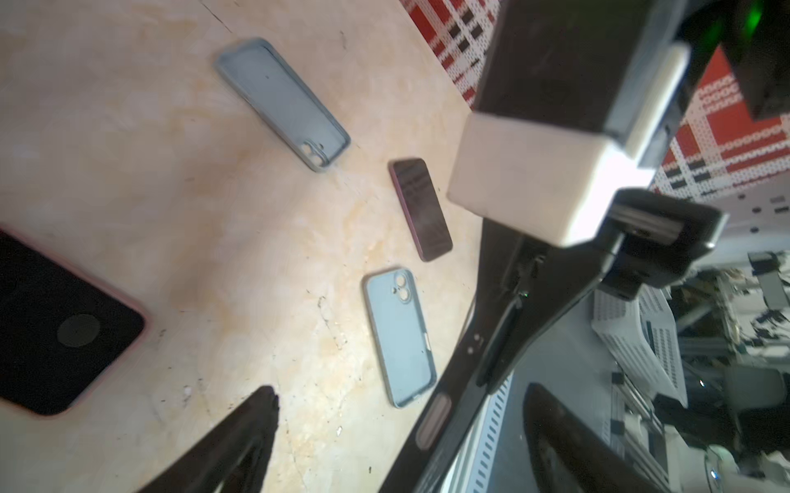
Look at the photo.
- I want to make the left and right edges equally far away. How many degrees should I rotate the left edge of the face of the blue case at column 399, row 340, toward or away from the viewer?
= Turn it 37° away from the viewer.
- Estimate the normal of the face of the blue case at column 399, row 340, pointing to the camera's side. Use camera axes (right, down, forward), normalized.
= (0.58, -0.24, -0.78)
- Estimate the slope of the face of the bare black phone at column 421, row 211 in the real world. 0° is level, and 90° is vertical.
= 3°.
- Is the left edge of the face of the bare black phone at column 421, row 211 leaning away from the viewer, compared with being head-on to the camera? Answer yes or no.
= No.
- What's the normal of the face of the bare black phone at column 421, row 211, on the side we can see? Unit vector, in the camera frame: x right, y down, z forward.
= (0.57, -0.19, -0.80)
